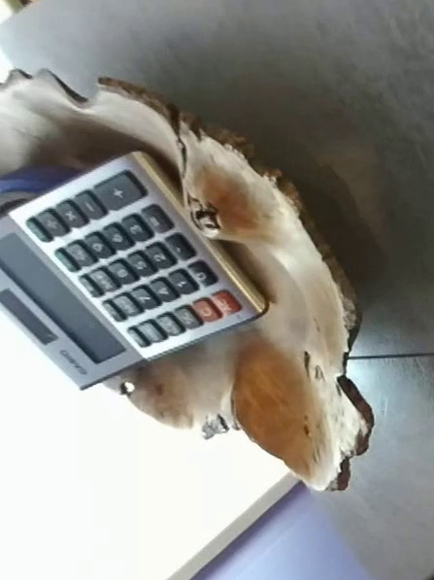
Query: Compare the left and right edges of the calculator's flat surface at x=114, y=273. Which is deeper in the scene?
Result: Left.
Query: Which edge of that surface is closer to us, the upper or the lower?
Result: Upper.
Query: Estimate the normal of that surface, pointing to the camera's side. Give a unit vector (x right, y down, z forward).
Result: x=-0.48, y=0.52, z=-0.71
